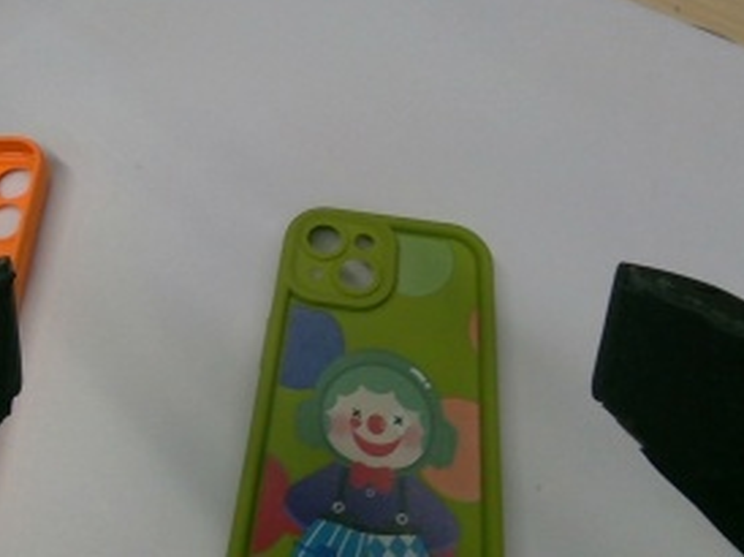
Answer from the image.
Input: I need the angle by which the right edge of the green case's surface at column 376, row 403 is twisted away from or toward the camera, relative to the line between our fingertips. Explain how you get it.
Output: Normal (right, down, forward): x=0.13, y=-0.47, z=-0.87
Line between the fingertips: x=0.98, y=0.00, z=0.21
Result: toward by 3 deg
